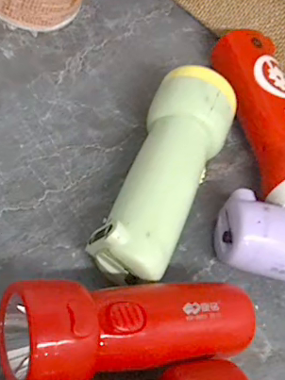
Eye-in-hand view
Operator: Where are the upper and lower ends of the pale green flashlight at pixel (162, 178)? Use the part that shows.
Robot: (208, 67) and (118, 284)
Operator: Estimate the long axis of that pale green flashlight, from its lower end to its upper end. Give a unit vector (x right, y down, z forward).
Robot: [0.34, -0.75, 0.57]
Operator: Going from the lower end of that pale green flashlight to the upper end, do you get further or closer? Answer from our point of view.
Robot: further
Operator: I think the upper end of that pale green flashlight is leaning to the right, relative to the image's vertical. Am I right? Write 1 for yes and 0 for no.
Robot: 1
